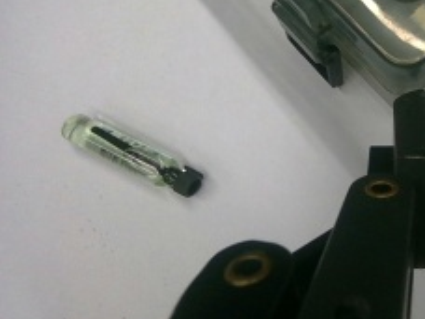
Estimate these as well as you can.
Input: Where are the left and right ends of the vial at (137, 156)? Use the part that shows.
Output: (65, 121) and (199, 186)
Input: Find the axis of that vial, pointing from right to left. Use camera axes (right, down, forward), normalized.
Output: x=-0.78, y=-0.42, z=0.46
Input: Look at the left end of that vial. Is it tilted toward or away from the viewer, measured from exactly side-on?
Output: away from the viewer
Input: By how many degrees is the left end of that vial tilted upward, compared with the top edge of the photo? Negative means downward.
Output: 26
